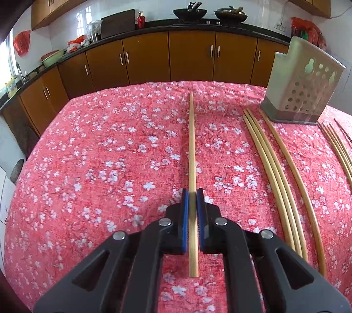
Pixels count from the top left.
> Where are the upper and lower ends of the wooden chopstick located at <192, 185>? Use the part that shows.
<191, 92> and <193, 277>
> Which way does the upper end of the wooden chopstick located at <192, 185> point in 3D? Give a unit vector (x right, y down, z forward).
(0.06, -0.77, 0.63)
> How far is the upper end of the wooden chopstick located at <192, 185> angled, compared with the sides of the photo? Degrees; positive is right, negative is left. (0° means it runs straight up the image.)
-1
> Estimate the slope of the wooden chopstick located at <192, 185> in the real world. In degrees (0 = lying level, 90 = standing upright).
0 degrees
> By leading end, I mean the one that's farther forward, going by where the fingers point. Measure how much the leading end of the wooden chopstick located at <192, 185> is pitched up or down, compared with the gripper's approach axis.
up by 36 degrees
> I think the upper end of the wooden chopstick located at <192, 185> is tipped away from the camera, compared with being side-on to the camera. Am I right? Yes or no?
yes
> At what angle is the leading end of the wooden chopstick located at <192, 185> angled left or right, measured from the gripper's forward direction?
left by 1 degree
